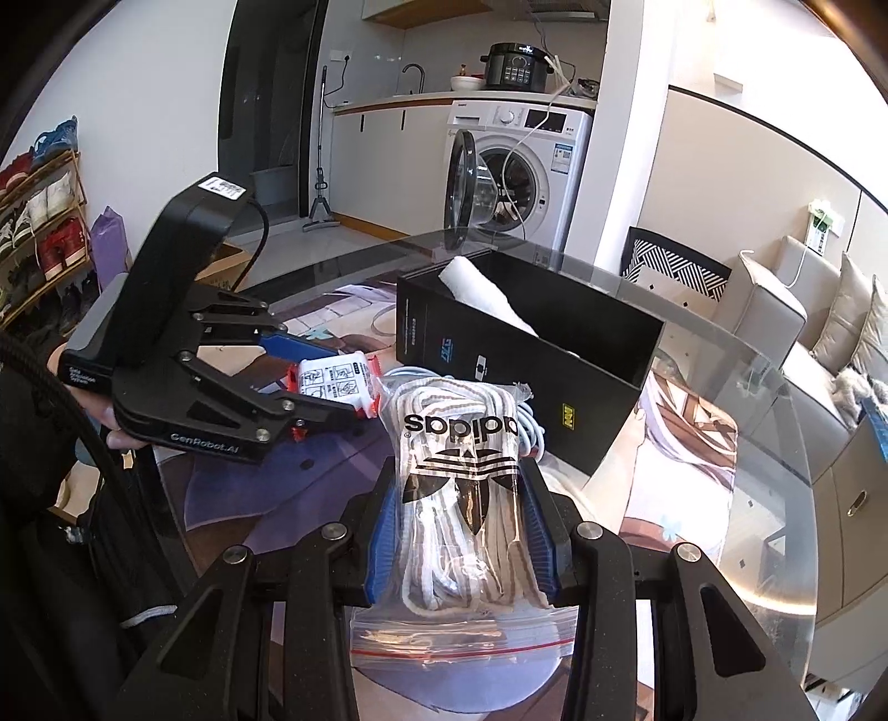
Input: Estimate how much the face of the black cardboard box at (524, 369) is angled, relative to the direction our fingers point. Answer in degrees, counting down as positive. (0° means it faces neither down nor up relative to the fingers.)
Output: 19
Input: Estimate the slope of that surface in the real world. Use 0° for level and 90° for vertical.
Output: 89°
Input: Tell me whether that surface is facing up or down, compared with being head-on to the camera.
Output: down
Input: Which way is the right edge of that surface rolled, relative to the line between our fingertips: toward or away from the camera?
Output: toward
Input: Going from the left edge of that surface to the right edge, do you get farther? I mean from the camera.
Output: no
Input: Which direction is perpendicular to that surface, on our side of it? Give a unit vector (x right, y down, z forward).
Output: [-0.63, 0.40, -0.66]
